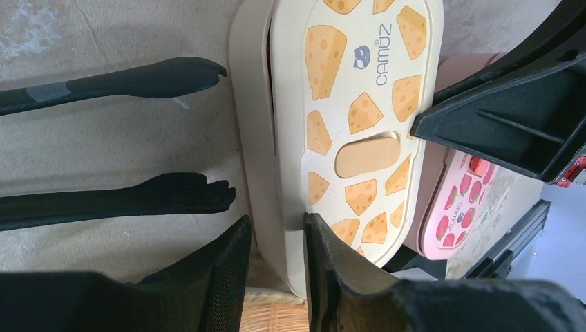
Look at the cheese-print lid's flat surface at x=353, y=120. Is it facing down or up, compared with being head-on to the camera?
Down
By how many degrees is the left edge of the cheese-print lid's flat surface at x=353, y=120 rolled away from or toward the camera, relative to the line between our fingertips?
28 deg toward the camera
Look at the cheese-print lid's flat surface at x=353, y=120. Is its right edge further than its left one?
Yes
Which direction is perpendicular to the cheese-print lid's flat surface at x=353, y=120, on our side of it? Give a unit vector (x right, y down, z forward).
x=0.46, y=0.34, z=-0.82
